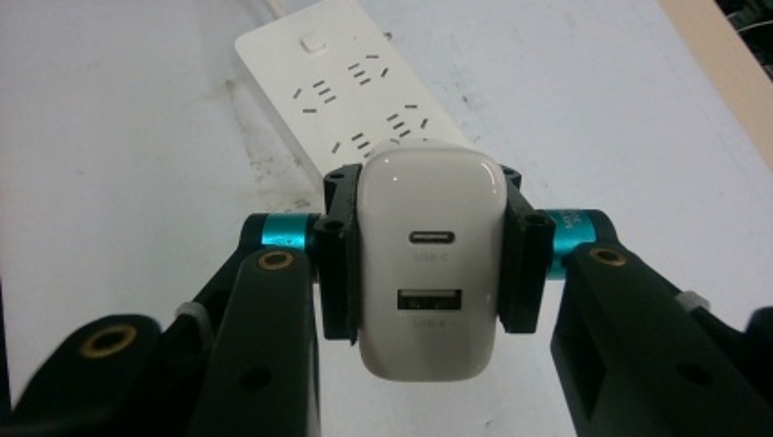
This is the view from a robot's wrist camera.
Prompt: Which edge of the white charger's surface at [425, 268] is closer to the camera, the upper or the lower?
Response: upper

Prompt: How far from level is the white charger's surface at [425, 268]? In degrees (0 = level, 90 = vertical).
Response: 31 deg

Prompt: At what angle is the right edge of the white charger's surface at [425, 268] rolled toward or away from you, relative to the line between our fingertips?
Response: 1 deg toward

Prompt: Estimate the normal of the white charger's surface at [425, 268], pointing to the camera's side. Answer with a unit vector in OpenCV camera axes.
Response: [-0.01, 0.20, -0.98]

